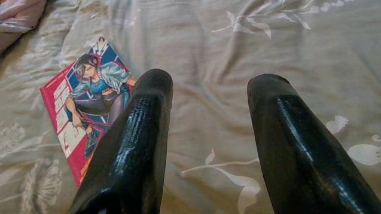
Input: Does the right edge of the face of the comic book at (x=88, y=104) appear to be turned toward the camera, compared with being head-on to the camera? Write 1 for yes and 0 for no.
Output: 1
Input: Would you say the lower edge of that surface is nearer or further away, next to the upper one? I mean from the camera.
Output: nearer
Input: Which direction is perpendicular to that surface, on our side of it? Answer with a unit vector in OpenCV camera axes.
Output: (-0.31, -0.36, -0.88)
